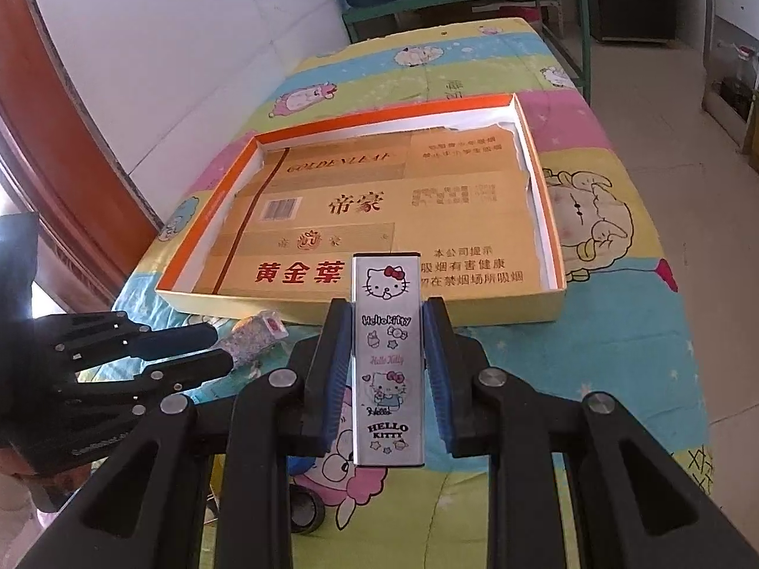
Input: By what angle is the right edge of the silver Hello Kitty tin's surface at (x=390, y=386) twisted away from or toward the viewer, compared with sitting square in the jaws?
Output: toward by 2°
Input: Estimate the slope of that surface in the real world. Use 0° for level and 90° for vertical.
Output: 25°
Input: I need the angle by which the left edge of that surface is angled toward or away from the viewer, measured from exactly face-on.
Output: away by 2°
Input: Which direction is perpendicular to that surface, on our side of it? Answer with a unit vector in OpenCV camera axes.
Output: (-0.06, -0.25, -0.97)
